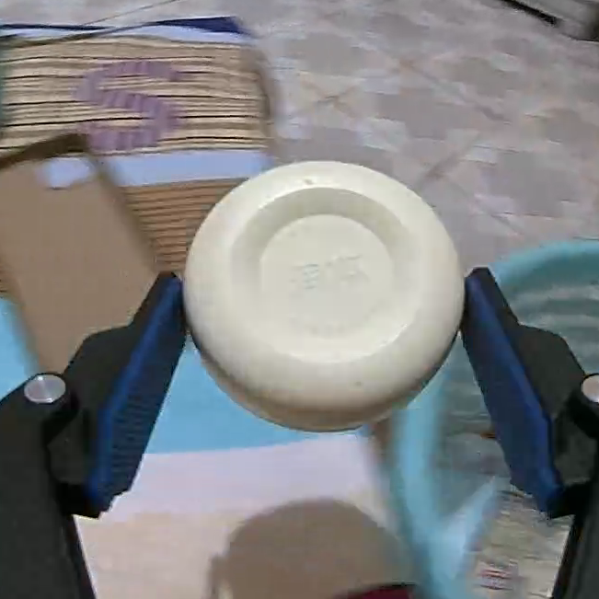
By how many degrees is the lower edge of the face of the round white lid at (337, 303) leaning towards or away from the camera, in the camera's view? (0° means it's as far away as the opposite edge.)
26° towards the camera.
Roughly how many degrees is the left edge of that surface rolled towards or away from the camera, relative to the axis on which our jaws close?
2° towards the camera.
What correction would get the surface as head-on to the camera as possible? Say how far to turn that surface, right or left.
Turn it 4° left.
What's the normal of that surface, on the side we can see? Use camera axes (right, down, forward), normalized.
x=0.01, y=-0.45, z=-0.90
